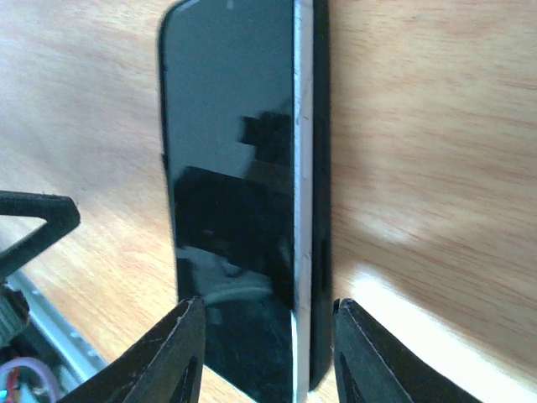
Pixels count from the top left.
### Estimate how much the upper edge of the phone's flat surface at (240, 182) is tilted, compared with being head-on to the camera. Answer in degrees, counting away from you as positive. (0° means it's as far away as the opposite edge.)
-8

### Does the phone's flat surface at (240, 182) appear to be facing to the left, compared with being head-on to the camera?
yes

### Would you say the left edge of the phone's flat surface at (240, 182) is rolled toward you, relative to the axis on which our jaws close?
no

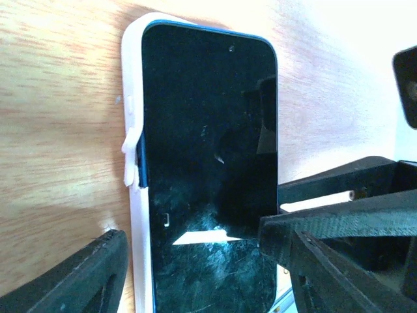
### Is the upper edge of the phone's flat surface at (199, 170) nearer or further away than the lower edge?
nearer

